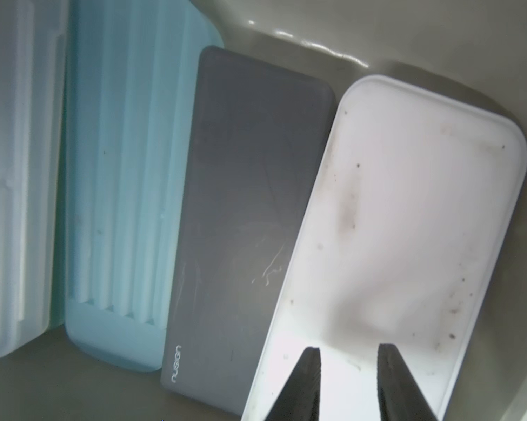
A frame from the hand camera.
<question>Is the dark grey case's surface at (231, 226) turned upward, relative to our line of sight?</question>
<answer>no</answer>
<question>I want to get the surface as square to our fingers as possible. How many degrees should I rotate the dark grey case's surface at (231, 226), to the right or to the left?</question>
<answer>turn it to the right by 5°</answer>
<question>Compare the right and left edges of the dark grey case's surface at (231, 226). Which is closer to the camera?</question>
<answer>the right edge</answer>
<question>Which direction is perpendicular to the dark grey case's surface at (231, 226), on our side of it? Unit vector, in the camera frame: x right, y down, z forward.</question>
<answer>[-0.35, 0.14, -0.93]</answer>
